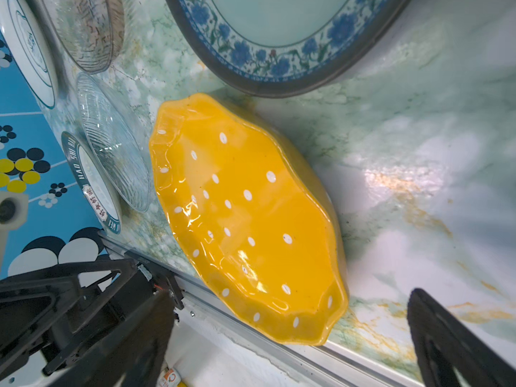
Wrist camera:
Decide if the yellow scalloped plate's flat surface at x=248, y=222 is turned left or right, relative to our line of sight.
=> left
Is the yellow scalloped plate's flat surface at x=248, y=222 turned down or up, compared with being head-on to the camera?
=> down
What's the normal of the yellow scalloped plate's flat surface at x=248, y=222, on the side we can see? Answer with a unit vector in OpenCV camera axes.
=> [-0.65, 0.47, -0.60]
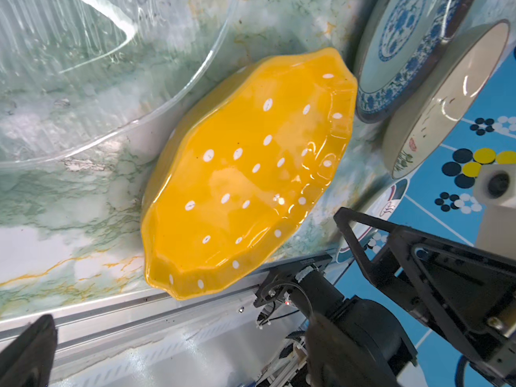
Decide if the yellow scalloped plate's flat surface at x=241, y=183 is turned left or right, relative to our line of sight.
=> right
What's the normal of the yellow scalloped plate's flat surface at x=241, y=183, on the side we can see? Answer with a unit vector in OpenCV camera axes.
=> [0.68, 0.57, -0.46]
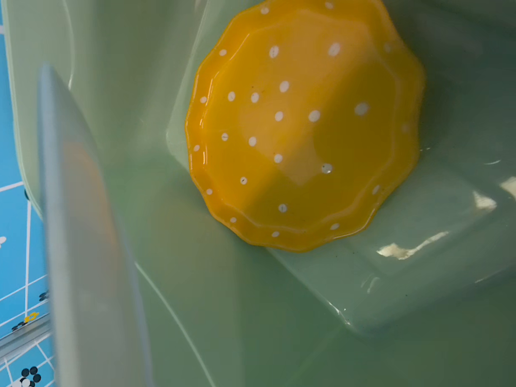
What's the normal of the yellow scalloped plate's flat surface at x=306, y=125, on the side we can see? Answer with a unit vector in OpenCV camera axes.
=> [-0.52, 0.27, -0.81]
